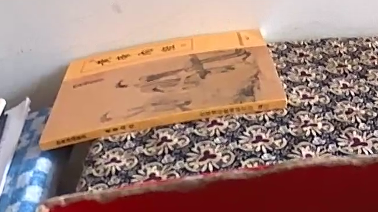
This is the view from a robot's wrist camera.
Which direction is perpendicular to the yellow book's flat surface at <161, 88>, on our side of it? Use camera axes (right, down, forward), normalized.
x=-0.17, y=-0.81, z=-0.56

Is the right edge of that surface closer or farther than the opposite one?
Closer.

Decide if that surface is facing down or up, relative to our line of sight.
Up.

